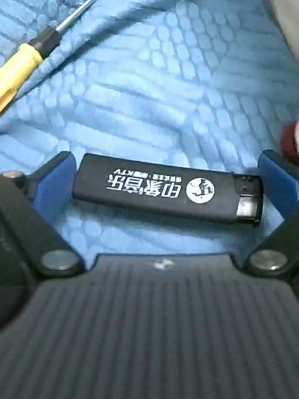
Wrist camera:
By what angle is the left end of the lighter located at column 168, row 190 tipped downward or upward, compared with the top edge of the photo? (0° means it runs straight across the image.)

9° upward.

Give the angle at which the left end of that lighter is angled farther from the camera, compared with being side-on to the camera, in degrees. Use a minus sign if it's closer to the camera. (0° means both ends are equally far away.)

6

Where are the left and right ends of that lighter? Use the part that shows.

column 75, row 172 and column 262, row 203

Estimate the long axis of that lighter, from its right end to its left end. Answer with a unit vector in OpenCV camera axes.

x=-0.97, y=-0.18, z=0.14

